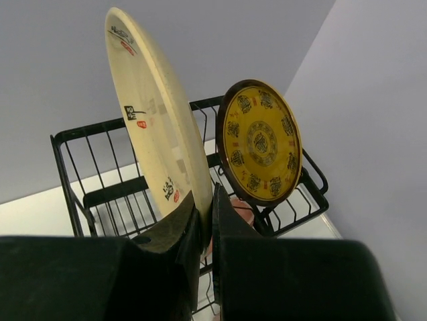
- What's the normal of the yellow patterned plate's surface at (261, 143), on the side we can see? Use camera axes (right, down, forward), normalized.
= (-0.85, 0.20, -0.49)
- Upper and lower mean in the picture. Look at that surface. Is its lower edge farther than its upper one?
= yes
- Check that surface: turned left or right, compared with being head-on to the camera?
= left
